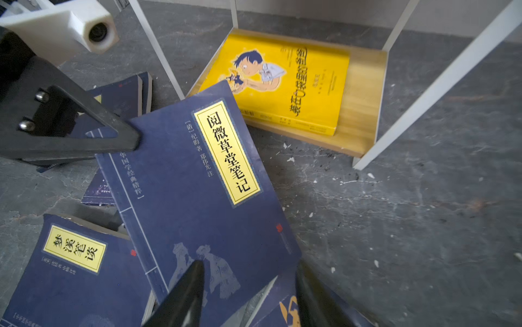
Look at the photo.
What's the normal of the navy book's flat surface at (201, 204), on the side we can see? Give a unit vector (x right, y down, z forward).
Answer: (0.31, -0.17, -0.94)
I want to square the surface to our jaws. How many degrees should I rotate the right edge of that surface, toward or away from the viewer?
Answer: Turn it 15° toward the viewer.
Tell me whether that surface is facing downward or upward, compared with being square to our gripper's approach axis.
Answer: Up.
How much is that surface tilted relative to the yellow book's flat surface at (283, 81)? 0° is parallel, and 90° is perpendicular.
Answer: 26°.
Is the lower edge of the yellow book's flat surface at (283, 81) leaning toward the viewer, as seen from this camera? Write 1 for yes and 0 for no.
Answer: 1
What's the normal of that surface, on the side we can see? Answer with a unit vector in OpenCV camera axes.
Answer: (-0.07, -0.42, -0.91)
